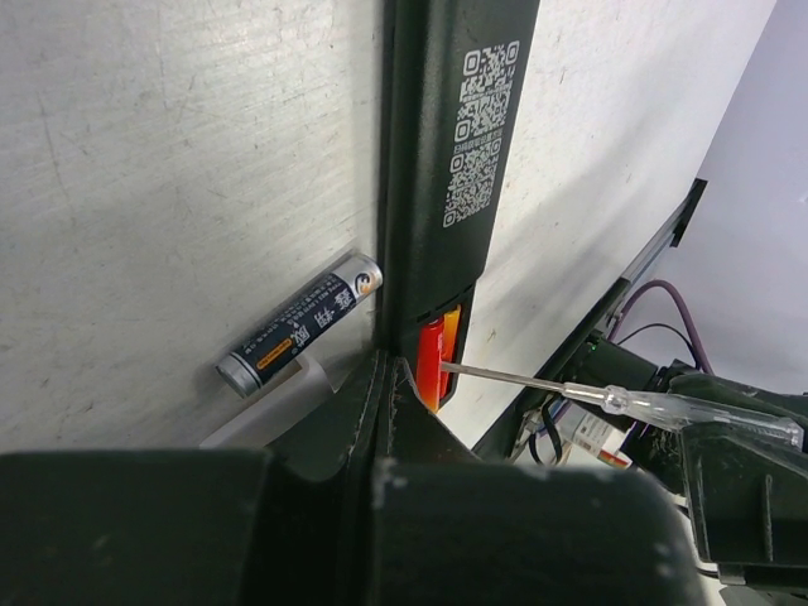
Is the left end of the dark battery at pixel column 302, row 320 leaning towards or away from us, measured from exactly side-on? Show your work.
Ends: left column 227, row 383; right column 373, row 260
Axis, right to left (right, down, forward): (-0.62, 0.59, -0.52)
Result: towards us

